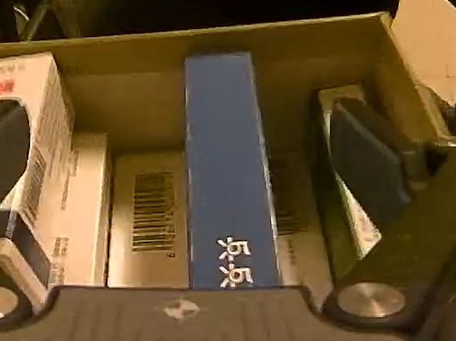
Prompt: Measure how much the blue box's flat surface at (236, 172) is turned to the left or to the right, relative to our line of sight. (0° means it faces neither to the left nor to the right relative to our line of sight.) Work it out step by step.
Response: Normal (right, down, forward): x=-0.02, y=-0.66, z=-0.75
Result: to the left by 1°

